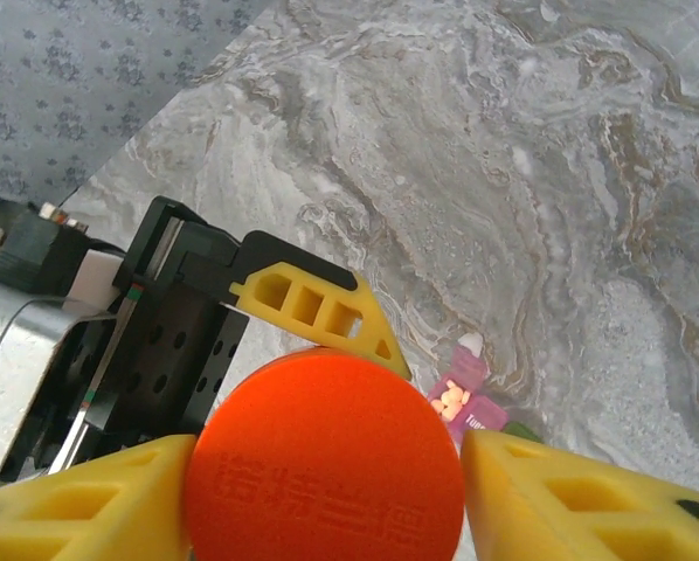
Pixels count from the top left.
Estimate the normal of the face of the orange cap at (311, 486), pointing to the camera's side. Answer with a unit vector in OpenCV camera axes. (0.09, -0.16, -0.98)
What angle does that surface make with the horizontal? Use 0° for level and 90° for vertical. 26°
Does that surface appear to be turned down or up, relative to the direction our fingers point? up
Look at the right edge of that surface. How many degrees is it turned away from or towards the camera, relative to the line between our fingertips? away by 3°
